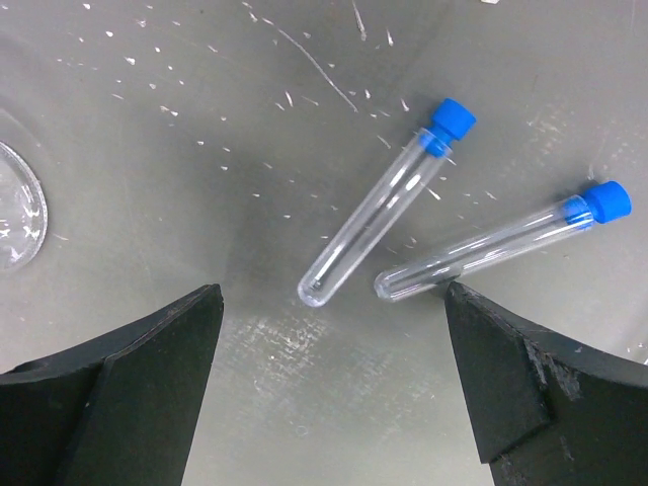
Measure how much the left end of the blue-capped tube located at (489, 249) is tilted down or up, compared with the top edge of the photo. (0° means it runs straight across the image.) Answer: down by 20°
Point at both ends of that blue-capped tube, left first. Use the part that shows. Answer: (375, 290) and (629, 197)
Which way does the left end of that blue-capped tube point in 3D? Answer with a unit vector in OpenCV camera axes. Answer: [-0.91, 0.36, 0.22]
